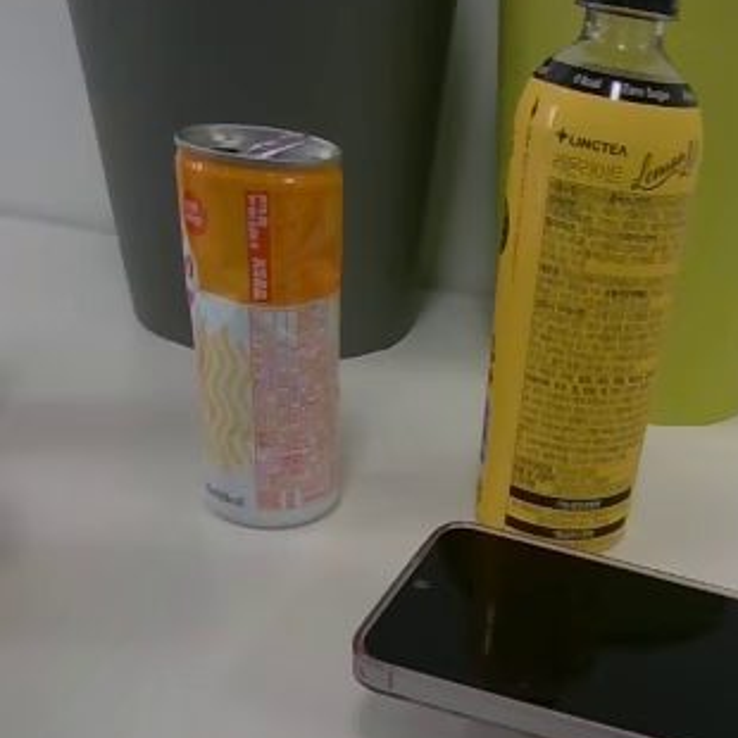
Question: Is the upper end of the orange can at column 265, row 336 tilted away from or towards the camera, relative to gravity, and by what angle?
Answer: Away by 1 degree.

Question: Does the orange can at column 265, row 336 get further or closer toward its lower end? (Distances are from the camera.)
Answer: Further.

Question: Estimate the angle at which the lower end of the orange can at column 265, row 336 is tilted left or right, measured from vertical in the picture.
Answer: Right by 2 degrees.

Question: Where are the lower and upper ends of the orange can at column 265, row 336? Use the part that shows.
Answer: column 273, row 525 and column 257, row 126

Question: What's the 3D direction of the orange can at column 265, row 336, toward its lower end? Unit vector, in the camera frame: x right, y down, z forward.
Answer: [-0.04, 0.94, 0.35]

